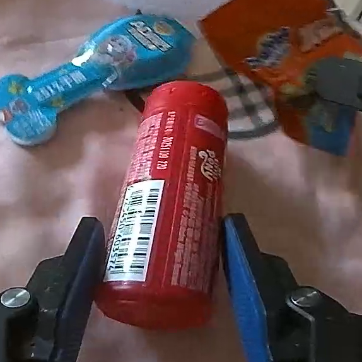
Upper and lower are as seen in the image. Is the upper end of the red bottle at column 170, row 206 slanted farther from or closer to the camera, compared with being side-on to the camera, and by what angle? Farther by 39 degrees.
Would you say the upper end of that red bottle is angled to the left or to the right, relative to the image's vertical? Right.
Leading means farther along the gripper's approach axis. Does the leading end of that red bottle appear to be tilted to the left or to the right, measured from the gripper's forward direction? Right.
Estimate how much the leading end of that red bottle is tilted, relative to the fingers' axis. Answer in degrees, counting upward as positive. 29
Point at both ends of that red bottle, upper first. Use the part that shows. column 189, row 80 and column 149, row 330
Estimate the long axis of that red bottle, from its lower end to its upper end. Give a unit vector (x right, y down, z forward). [0.11, -0.78, 0.62]
